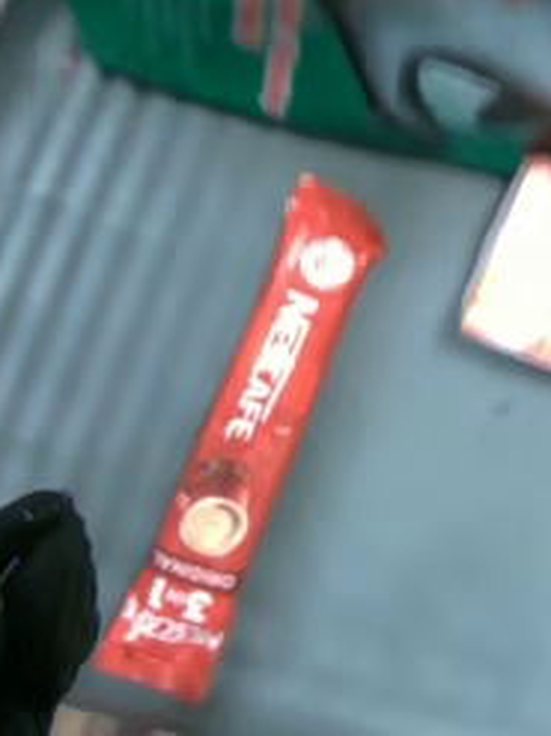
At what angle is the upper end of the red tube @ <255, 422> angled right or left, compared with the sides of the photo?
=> 22° right
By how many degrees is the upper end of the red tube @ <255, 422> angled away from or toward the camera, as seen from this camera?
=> 12° toward the camera
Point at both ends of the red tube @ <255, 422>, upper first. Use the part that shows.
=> <348, 191> and <148, 690>
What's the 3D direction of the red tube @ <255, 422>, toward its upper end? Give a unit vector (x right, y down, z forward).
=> x=0.35, y=-0.93, z=-0.15
